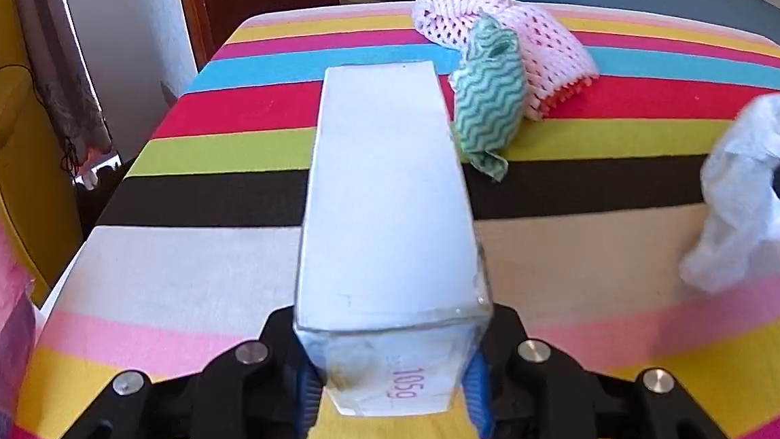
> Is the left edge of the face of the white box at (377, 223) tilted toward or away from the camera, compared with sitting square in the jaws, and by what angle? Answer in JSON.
{"direction": "away", "degrees": 2}
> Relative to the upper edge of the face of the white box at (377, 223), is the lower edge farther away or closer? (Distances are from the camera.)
closer
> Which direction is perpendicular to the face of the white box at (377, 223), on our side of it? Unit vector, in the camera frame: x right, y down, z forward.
x=-0.04, y=-0.60, z=-0.80
